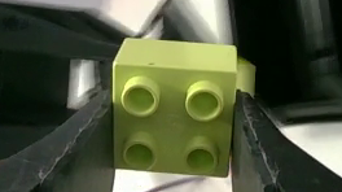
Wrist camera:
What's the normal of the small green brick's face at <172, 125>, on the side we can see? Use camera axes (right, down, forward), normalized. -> x=-0.07, y=0.32, z=-0.94
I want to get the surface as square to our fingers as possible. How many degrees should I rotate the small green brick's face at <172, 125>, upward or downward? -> turn it 38 degrees downward
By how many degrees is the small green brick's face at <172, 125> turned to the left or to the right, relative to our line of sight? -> 4 degrees to the left
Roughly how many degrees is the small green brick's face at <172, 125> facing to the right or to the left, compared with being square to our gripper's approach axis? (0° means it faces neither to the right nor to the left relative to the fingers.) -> 2 degrees to the left
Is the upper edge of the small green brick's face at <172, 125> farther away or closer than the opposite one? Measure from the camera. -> closer
